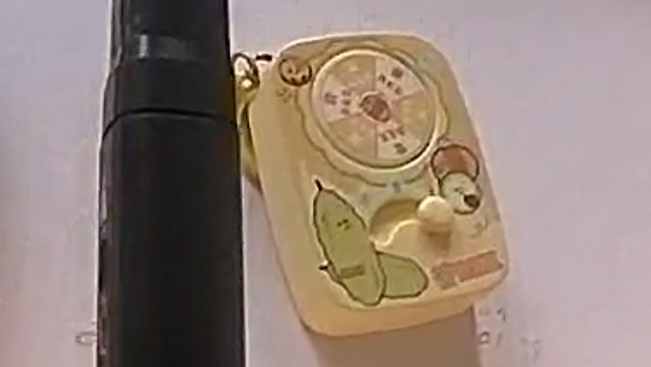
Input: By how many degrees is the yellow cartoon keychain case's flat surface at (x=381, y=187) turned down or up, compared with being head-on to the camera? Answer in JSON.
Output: {"direction": "up", "degrees": 24}
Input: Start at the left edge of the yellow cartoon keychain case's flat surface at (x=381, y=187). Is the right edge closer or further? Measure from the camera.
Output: further
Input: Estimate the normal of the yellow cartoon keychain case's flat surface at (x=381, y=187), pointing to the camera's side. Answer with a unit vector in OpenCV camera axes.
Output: [0.32, -0.39, -0.86]
